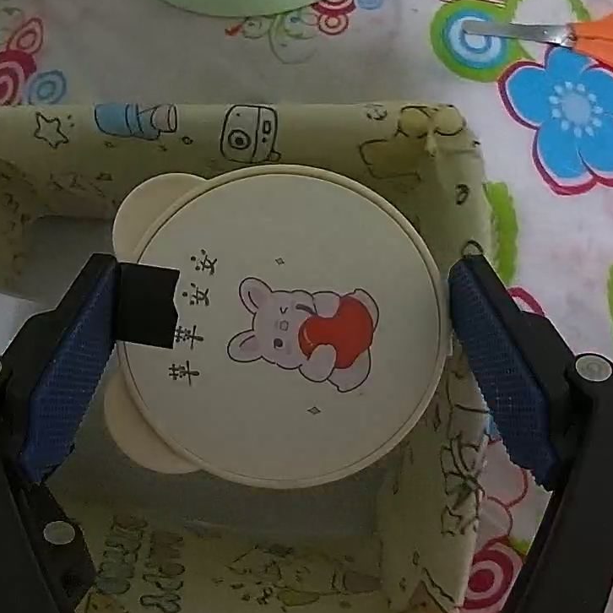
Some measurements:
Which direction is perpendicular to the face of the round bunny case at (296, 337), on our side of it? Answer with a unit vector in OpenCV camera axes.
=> x=0.08, y=-0.04, z=-1.00
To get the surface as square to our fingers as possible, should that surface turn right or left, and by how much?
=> Turn it 3 degrees left.
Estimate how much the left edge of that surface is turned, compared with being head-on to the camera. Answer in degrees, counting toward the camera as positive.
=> 4
